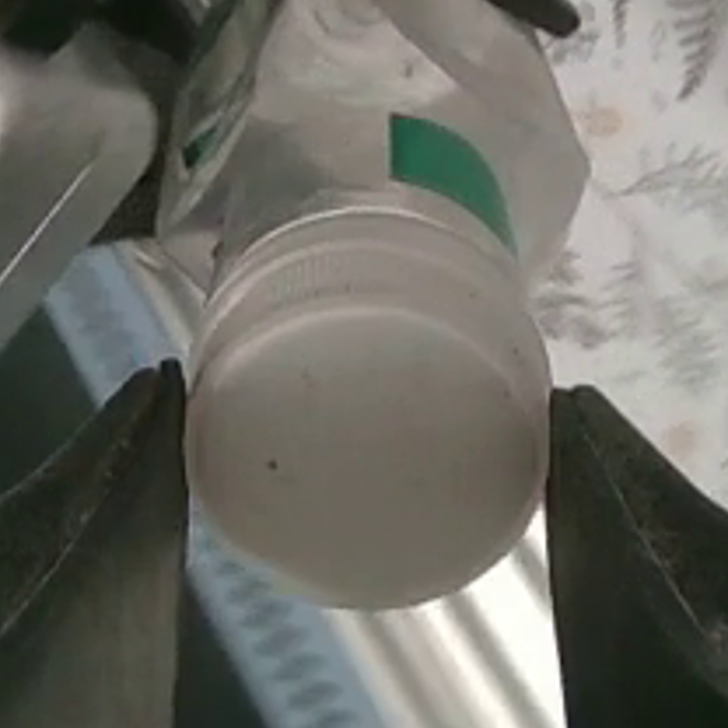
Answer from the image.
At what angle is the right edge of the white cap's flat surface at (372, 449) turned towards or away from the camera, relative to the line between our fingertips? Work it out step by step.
Normal (right, down, forward): x=0.00, y=0.40, z=-0.92
Line between the fingertips: x=1.00, y=0.01, z=-0.02
Result: away by 1 deg
